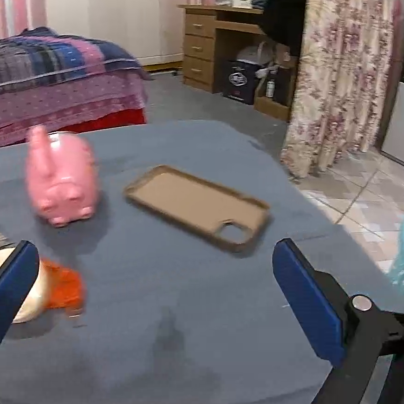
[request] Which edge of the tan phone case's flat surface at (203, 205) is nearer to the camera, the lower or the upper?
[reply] the lower edge
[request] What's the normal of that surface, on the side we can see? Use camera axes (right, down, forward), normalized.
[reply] [0.06, -0.76, -0.64]
